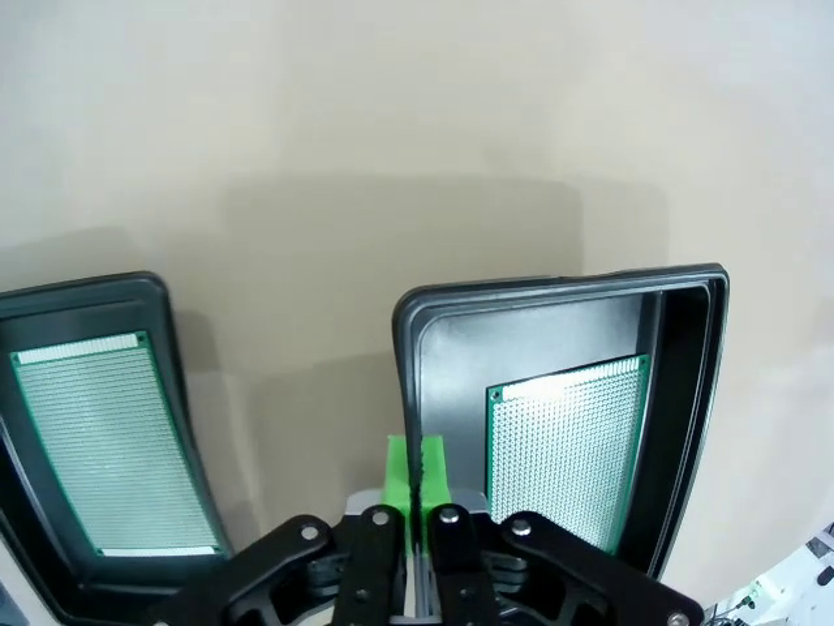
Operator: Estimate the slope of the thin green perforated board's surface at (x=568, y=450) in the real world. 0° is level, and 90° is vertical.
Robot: 2 degrees
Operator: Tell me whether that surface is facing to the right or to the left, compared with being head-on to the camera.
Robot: right
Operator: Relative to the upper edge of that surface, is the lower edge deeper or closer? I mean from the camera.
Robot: deeper
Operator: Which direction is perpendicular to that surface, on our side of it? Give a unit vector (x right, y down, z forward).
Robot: [0.19, 0.25, -0.95]
